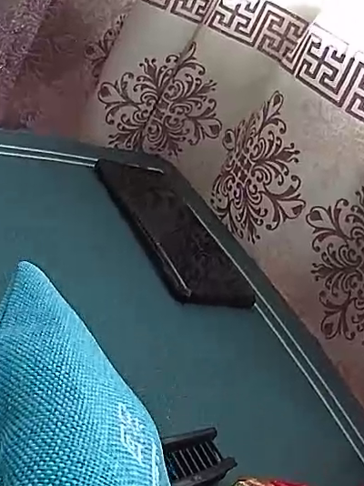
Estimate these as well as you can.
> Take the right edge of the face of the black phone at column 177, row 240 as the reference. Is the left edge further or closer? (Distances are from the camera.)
closer
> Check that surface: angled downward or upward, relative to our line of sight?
upward
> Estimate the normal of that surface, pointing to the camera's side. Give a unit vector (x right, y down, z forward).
[0.49, -0.75, -0.44]
